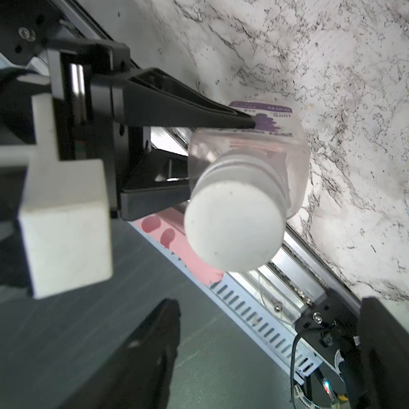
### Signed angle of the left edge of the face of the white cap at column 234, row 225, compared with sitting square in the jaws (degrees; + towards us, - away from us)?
-1

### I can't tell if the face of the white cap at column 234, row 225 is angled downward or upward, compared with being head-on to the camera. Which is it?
down

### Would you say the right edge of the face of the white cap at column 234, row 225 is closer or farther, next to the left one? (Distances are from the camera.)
closer

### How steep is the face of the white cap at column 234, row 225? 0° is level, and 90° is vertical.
12°

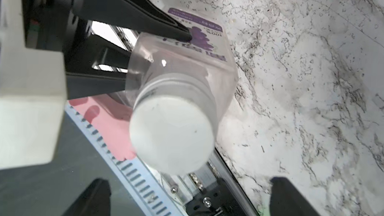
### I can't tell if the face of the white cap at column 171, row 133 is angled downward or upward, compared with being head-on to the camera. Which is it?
down

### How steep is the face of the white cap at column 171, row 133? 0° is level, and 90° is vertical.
9°

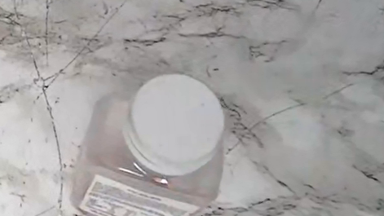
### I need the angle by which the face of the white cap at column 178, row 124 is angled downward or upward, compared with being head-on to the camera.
16° up

